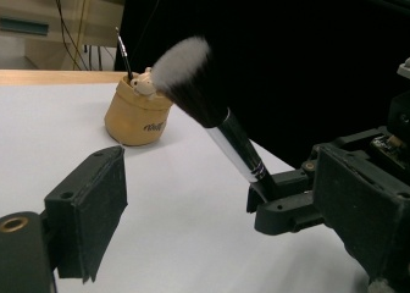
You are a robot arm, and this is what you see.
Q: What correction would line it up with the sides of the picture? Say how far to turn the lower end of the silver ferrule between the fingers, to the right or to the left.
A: Turn it 36 deg left
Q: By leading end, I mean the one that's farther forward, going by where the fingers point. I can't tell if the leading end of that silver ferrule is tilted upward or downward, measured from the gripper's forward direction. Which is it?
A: Down
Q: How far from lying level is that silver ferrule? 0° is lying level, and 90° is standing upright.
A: 36 deg
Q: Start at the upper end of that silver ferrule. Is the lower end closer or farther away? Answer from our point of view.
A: Farther away
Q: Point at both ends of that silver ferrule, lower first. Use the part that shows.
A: (261, 178) and (218, 119)
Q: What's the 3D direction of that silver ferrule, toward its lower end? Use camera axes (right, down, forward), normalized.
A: x=0.47, y=0.53, z=0.70
